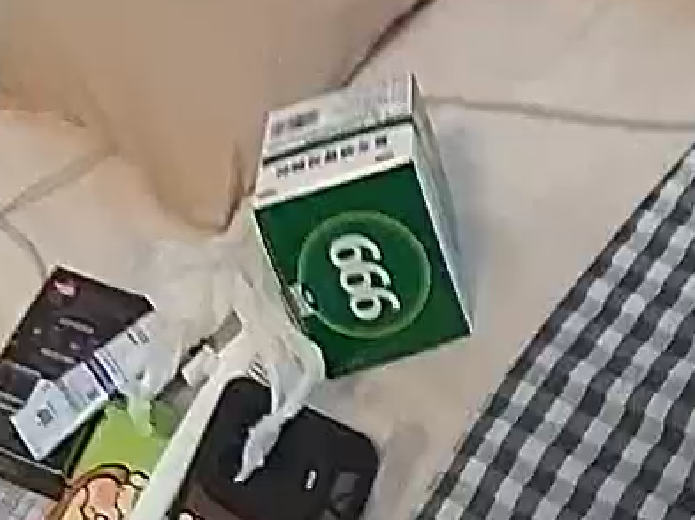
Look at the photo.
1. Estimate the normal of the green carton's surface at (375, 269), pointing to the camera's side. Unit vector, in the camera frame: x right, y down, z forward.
(-0.02, 0.56, -0.83)
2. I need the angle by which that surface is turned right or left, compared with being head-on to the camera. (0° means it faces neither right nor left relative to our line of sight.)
0°
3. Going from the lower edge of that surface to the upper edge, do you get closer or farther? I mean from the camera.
closer
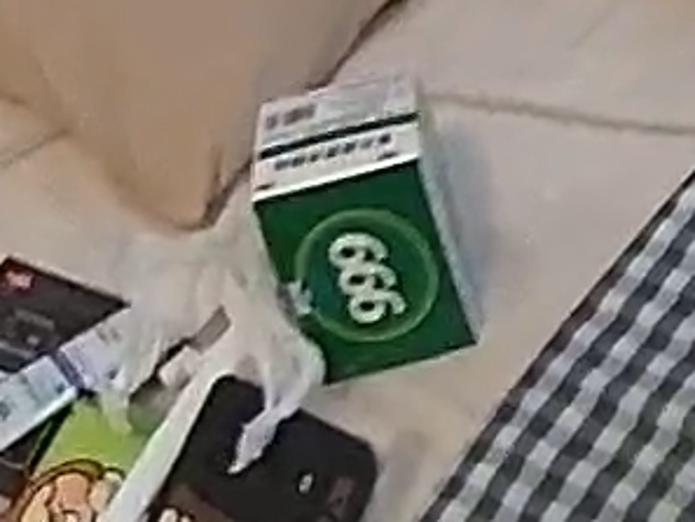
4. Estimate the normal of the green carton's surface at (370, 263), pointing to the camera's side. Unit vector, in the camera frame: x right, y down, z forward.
(-0.01, 0.53, -0.85)
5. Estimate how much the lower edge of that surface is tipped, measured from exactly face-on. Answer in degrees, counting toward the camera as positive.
-32
